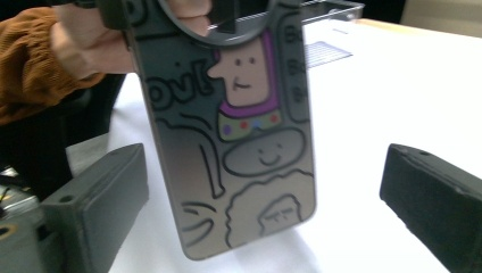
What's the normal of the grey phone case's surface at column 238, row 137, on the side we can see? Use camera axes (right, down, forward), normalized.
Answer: (0.23, 0.22, -0.95)
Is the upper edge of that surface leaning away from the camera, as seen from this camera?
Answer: Nope.
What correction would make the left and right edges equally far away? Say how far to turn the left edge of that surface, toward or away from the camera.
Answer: Turn it away from the camera by 13°.
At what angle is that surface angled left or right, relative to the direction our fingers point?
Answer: Right by 13°.
